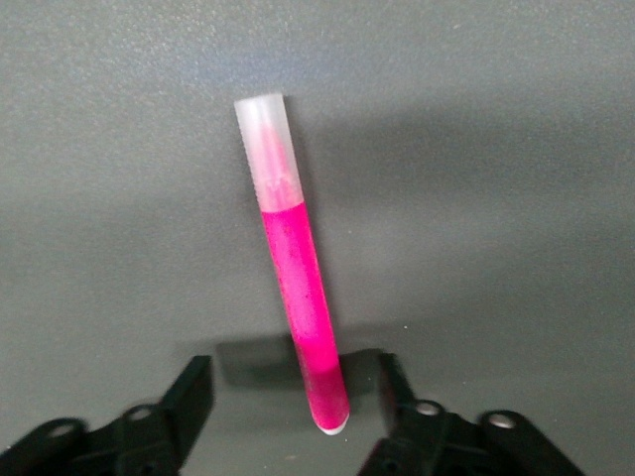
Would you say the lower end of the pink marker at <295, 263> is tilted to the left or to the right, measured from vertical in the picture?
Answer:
right
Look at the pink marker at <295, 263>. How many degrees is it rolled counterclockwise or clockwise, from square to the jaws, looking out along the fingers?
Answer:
CCW by 10°
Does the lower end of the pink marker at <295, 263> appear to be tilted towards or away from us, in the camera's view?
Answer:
away
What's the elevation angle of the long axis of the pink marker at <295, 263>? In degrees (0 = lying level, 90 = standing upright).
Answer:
3°
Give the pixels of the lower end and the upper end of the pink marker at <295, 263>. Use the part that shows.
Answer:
<334, 434> and <257, 97>
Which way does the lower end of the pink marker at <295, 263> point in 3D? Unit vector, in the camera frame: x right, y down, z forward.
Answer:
x=0.19, y=0.94, z=0.27
